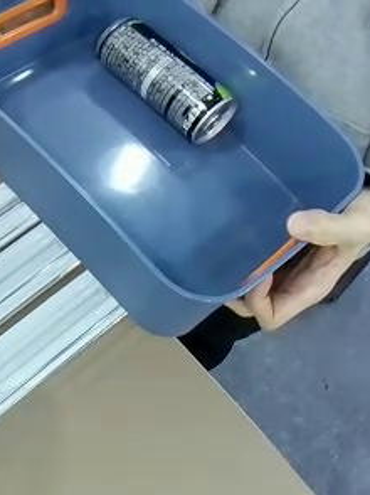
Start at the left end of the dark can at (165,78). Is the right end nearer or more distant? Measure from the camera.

nearer

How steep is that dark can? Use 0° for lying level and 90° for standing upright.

1 degree

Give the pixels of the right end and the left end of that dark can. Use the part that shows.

(222,130) and (106,29)

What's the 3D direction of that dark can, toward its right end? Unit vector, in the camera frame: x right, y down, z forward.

(0.67, 0.72, -0.17)

